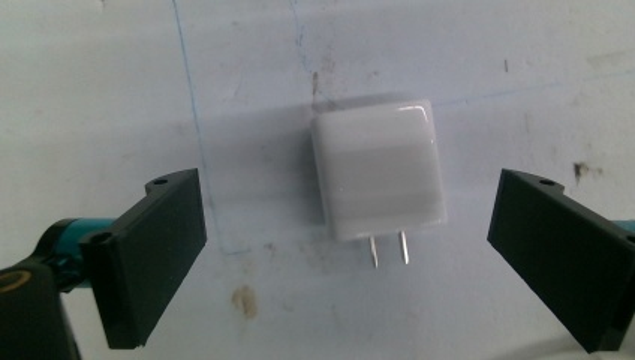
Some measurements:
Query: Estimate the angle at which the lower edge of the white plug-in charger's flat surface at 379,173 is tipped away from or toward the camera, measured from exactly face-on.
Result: 2° away.
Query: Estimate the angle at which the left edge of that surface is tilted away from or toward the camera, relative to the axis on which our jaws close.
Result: 2° toward.
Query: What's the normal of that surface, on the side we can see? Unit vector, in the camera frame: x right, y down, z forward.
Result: [0.04, 0.05, -1.00]
